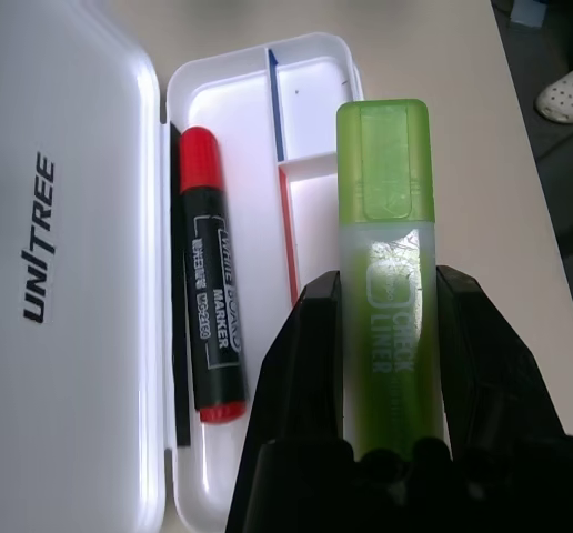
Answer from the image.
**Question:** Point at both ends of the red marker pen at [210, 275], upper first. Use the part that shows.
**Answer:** [195, 127] and [226, 422]

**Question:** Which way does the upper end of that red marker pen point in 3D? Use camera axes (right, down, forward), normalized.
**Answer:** x=-0.15, y=-0.94, z=0.31

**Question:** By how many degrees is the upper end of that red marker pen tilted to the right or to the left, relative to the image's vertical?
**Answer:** Left by 6°.

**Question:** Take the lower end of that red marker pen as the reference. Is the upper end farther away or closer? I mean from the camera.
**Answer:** Farther away.

